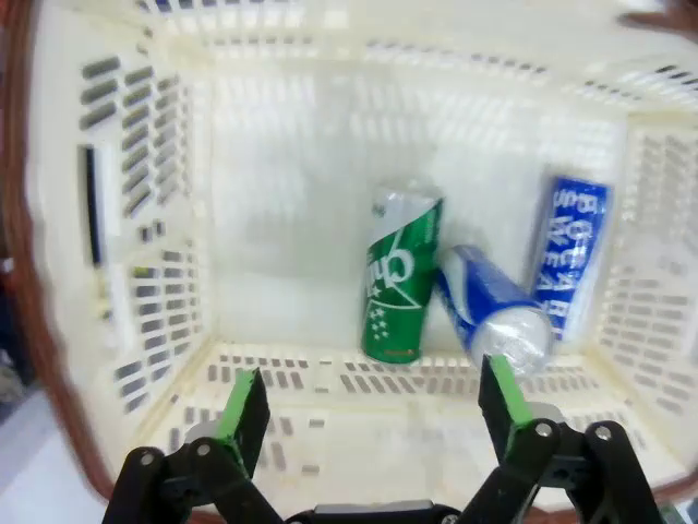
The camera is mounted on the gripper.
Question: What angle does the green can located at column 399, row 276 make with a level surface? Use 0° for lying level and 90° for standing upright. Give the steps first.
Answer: Ends: lower column 385, row 362; upper column 411, row 191
Axis, upper to lower (right, down, forward): x=-0.10, y=0.93, z=0.36
Up: x=-0.02, y=0.30, z=-0.95
Result: 3 deg

